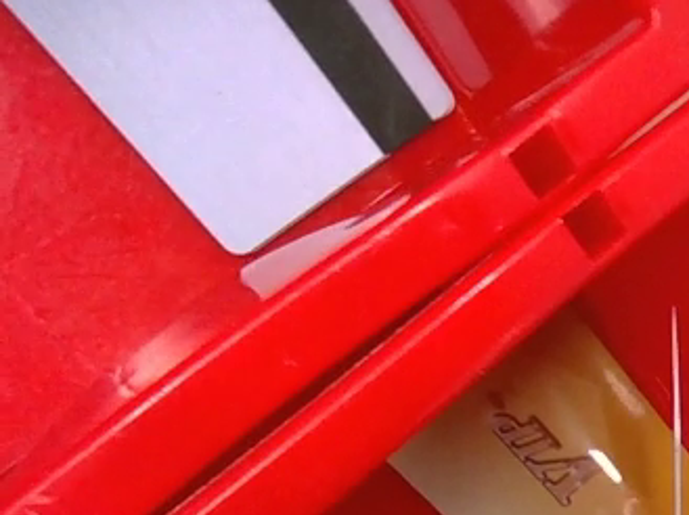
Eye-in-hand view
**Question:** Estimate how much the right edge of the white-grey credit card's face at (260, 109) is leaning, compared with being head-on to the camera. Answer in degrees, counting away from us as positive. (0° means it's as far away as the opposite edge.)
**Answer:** 5

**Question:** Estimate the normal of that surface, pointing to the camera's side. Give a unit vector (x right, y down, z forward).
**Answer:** (0.15, -0.06, -0.99)

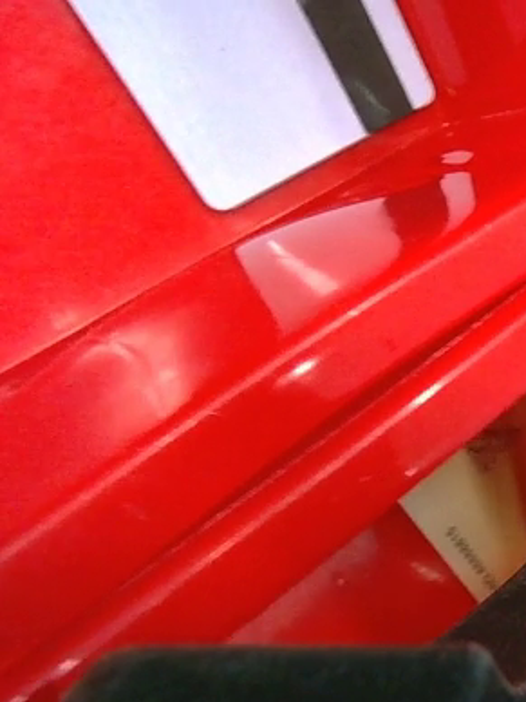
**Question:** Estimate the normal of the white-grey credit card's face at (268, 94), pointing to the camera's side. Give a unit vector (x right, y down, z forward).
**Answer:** (0.30, 0.13, -0.94)

